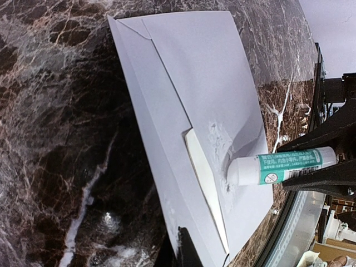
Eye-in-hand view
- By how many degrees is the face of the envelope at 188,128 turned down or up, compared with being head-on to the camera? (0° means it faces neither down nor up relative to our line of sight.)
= Down by 1 deg
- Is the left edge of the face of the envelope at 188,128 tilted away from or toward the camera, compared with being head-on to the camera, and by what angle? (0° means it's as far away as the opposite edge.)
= Toward by 41 deg
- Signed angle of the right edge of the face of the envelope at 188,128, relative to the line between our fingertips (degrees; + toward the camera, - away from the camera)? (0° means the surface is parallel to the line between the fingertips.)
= -37
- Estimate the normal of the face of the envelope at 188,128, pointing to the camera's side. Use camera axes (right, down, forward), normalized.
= (0.61, 0.03, -0.79)
